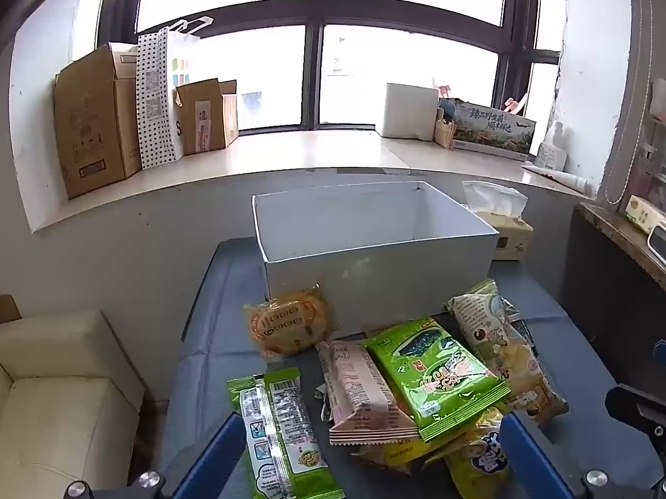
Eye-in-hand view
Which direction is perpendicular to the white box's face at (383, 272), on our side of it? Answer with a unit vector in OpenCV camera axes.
x=0.28, y=0.47, z=-0.84
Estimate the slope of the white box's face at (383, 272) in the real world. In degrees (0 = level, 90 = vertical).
90 degrees
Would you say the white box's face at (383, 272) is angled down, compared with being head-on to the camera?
yes
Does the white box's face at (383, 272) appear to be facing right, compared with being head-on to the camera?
yes
